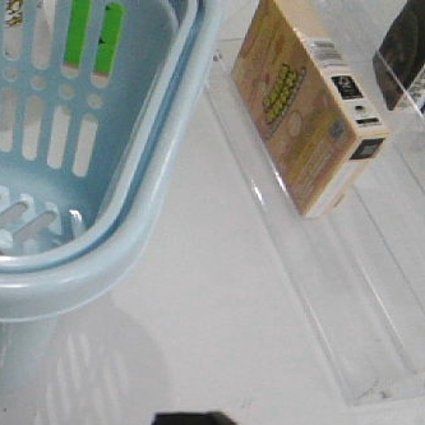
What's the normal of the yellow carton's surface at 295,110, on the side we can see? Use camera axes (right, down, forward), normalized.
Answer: [-0.89, 0.09, -0.44]
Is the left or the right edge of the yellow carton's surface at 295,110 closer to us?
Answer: Right.
